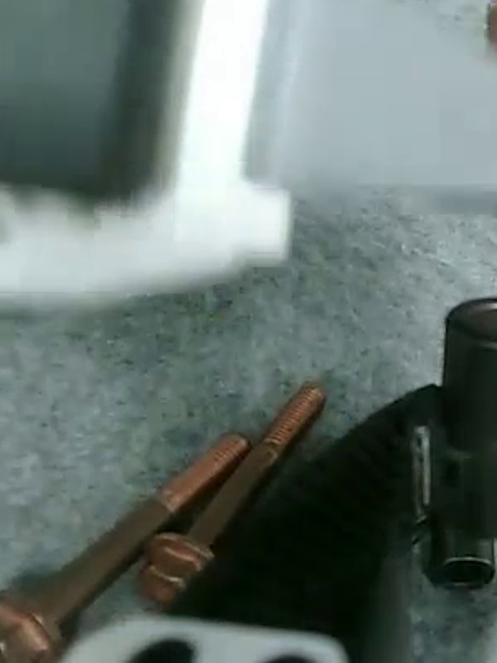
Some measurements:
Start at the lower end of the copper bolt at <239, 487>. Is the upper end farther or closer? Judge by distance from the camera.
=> farther
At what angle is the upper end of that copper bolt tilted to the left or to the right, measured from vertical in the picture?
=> right by 40 deg
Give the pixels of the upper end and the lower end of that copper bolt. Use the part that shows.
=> <320, 389> and <147, 599>
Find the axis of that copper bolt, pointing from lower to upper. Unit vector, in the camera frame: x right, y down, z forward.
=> [0.52, -0.51, 0.68]
